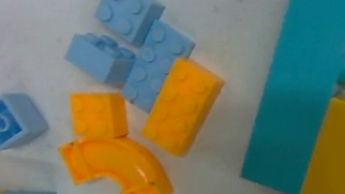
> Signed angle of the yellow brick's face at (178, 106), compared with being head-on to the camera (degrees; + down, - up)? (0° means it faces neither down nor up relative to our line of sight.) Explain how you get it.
Normal (right, down, forward): x=-0.45, y=0.07, z=-0.89
Result: 6
